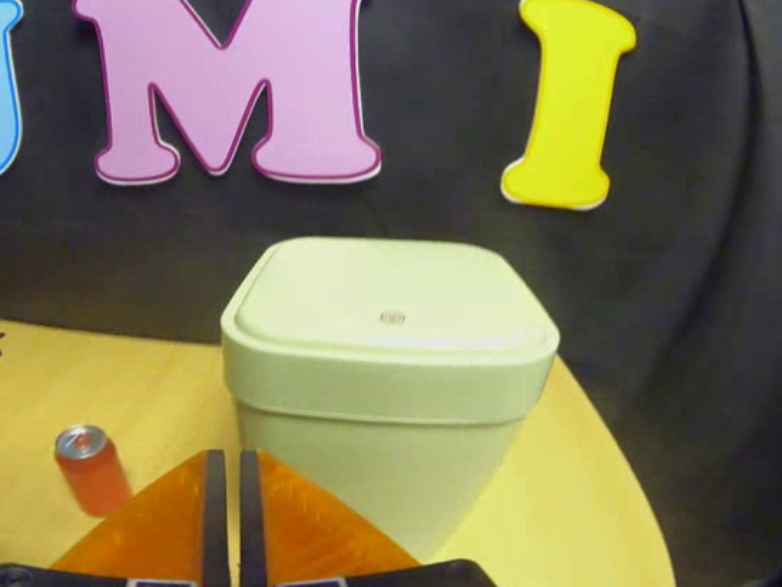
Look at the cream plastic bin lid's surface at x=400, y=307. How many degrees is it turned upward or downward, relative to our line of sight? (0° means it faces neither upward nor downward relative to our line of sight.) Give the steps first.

Normal (right, down, forward): [0.06, -0.90, -0.43]
Result: Up by 63°

